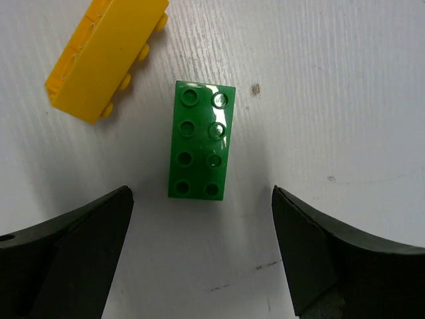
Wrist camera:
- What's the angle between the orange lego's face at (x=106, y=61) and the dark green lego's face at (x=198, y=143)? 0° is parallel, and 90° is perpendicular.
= 31 deg.
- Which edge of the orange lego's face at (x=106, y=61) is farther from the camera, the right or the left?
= Right.
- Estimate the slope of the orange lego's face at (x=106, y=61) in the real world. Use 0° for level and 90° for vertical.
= 30 deg.
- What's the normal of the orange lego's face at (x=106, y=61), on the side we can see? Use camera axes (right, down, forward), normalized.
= (0.50, 0.44, -0.75)
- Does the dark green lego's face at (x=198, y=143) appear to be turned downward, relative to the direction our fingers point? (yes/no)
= No.
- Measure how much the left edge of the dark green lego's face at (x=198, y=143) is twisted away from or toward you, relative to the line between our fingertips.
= 5 deg toward.
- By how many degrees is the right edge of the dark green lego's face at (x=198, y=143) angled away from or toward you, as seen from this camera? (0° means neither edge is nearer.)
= 2 deg away.
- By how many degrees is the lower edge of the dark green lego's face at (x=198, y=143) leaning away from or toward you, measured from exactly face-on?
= 7 deg away.
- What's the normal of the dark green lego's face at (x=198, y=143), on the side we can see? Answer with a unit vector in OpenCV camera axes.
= (0.08, 0.19, -0.98)
